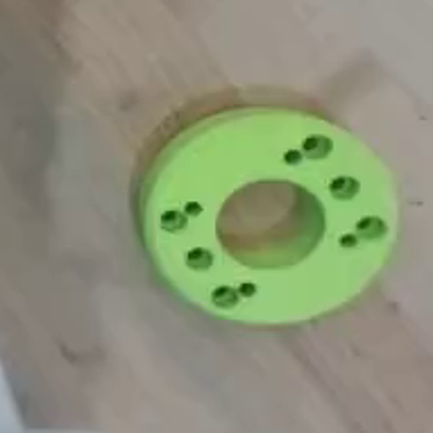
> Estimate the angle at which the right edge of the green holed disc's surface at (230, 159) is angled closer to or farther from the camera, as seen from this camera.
Farther by 17 degrees
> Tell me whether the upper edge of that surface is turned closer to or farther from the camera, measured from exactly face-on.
Closer
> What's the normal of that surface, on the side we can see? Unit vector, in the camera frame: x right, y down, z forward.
(0.26, 0.30, -0.92)
